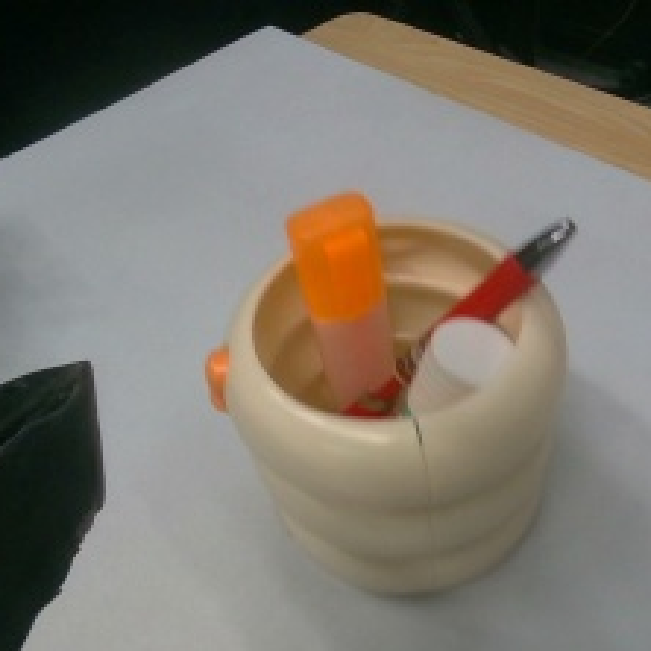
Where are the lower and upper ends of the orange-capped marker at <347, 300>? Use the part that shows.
<365, 402> and <327, 196>
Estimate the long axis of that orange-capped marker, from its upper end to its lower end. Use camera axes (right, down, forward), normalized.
x=0.17, y=0.76, z=0.63
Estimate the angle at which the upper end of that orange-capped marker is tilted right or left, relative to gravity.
0°
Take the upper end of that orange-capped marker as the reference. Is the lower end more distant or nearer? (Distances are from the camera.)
more distant
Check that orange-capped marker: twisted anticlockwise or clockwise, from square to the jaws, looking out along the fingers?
anticlockwise
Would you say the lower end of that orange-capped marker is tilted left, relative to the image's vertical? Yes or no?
no
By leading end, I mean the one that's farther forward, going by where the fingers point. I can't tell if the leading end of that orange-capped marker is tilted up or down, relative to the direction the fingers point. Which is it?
down
